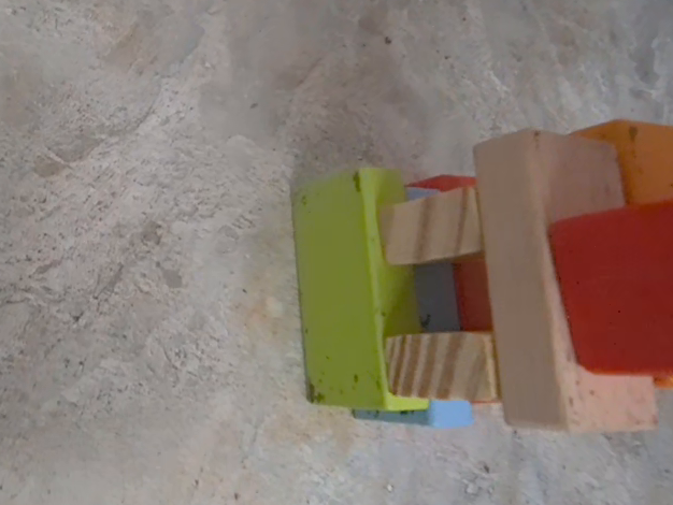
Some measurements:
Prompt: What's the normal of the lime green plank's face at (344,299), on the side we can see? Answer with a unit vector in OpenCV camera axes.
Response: x=-0.73, y=-0.03, z=-0.68

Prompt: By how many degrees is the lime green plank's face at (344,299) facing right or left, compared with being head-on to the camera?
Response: 46° left.

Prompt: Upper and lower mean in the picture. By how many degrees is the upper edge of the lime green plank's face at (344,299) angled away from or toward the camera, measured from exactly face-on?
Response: 0°.

